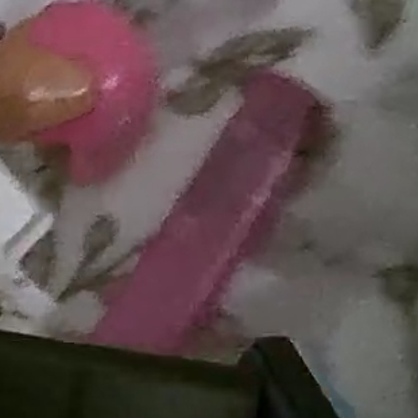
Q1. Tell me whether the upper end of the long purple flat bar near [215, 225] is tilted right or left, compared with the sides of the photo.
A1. Right.

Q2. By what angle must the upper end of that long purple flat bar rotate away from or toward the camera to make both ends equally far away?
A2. Turn it 6° toward the camera.

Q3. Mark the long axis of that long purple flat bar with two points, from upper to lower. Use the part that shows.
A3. [307, 87] and [119, 360]

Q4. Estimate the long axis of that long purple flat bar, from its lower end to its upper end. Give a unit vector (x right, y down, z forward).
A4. [0.57, -0.82, 0.12]

